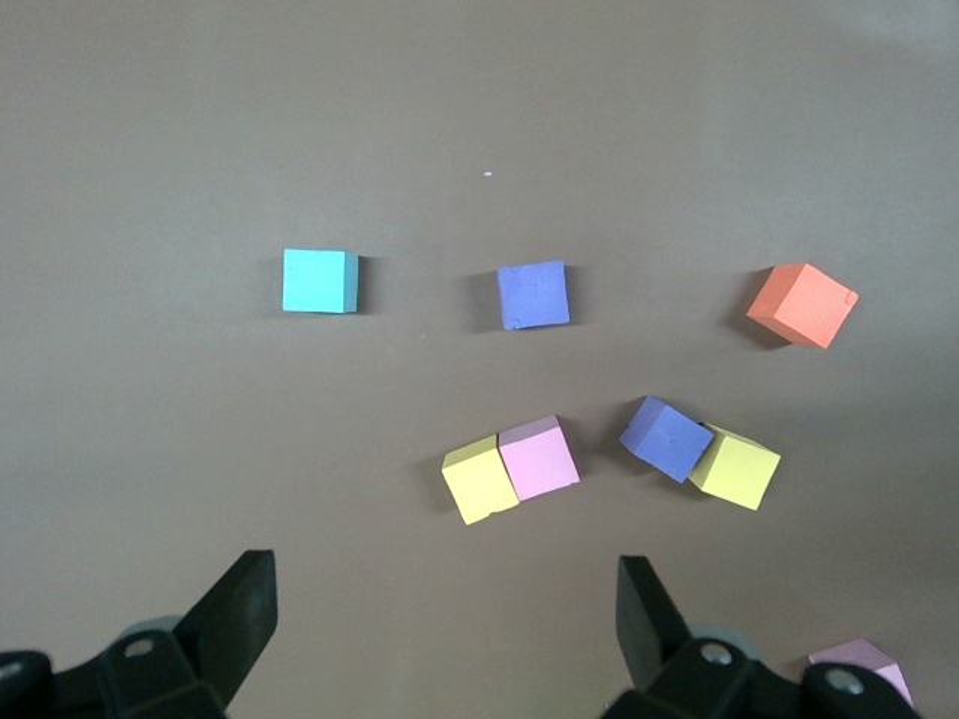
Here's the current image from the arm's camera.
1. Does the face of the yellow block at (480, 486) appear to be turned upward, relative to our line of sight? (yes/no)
No
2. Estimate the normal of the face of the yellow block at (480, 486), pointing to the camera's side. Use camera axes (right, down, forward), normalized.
(-0.03, 0.11, -0.99)
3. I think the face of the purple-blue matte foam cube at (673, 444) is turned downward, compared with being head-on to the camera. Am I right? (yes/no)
Yes
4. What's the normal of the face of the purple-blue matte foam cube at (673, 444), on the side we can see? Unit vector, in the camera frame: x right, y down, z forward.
(-0.03, 0.11, -0.99)
